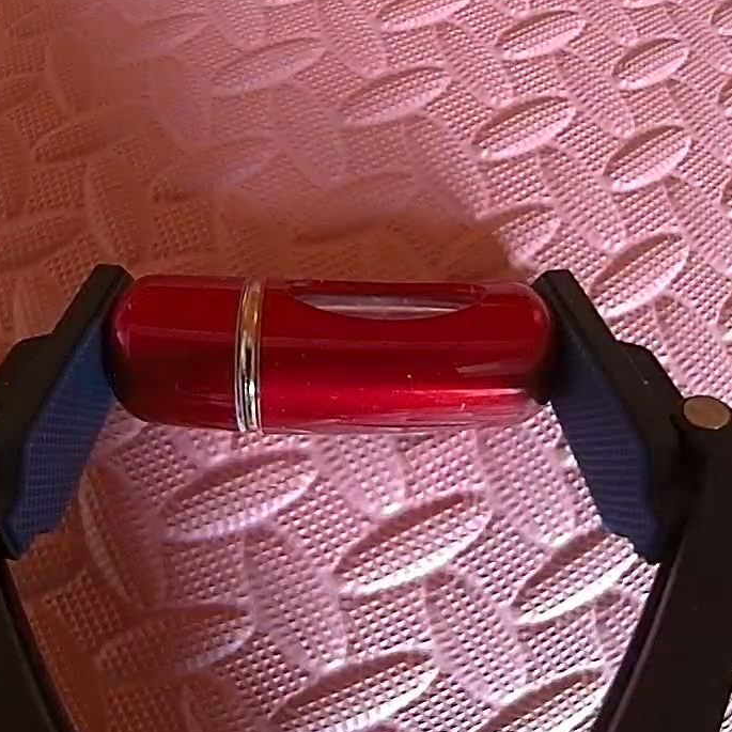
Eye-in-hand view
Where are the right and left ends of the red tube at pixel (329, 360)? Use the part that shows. (551, 354) and (108, 345)
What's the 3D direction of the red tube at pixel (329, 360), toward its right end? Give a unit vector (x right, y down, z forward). x=1.00, y=0.01, z=0.08
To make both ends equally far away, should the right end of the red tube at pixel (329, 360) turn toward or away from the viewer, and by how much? turn it 2° toward the viewer
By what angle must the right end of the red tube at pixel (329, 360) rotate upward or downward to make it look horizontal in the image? turn it 1° up
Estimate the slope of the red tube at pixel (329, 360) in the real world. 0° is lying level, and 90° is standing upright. 1°
